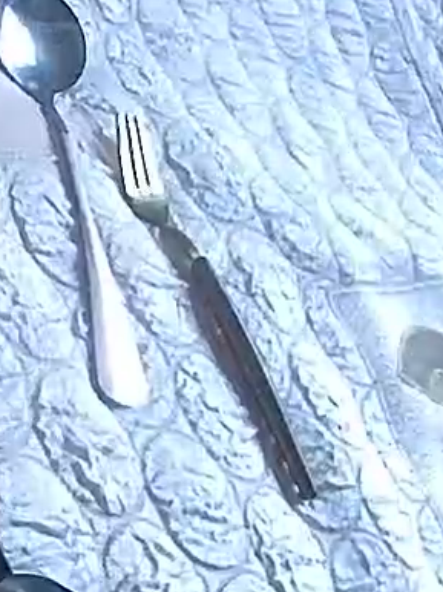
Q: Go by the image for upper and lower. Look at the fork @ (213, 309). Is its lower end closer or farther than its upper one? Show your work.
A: Ends: lower (307, 501); upper (106, 123)
Axis, upper to lower (right, down, forward): x=0.49, y=0.84, z=-0.24
Result: closer
